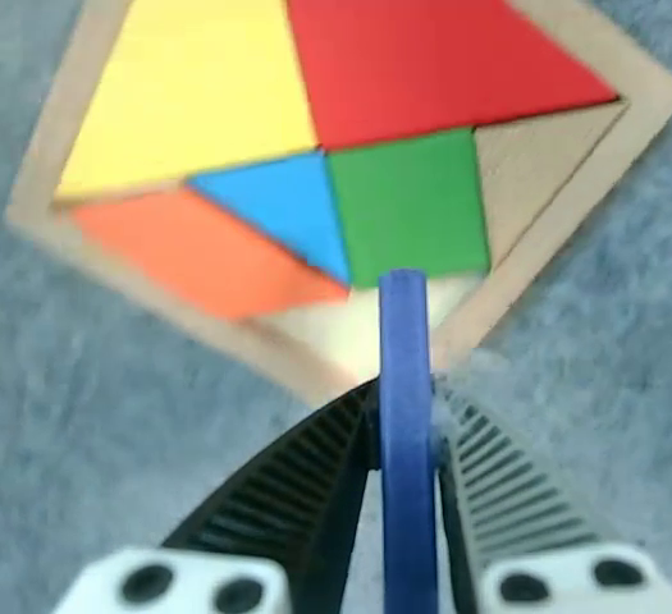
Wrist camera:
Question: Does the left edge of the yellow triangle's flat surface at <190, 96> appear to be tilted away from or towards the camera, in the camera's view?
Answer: away from the camera

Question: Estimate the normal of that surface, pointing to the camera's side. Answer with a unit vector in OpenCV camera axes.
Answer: [-0.18, 0.41, -0.90]

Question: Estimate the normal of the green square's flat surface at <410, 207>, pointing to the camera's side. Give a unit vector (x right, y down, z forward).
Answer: [-0.15, 0.41, -0.90]

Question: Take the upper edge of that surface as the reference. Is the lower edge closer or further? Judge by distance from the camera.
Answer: further

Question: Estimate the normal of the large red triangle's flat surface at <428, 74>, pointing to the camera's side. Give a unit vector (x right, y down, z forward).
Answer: [-0.16, 0.40, -0.90]

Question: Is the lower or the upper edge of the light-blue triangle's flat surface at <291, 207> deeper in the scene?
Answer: the lower edge

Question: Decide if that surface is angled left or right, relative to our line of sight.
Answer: left

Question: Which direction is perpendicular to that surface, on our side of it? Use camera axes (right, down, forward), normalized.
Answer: [-0.17, 0.42, -0.89]

